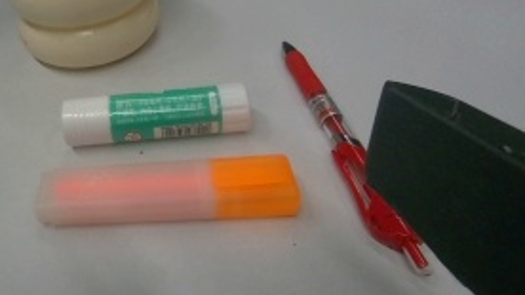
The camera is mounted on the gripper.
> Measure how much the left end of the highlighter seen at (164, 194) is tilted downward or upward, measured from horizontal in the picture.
3° downward
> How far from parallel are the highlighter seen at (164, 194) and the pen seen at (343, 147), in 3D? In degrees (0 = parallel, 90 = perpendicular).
88°
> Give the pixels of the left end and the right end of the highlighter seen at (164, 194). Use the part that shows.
(37, 201) and (298, 186)
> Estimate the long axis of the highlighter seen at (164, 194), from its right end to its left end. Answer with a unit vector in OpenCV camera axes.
[-0.98, 0.10, -0.18]
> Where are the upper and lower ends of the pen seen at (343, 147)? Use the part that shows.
(286, 41) and (414, 277)
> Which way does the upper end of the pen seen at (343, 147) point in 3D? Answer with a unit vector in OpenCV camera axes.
[-0.22, -0.74, 0.63]
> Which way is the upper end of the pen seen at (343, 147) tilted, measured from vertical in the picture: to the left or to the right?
to the left
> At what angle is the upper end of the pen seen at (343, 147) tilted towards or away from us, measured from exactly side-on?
39° away from us
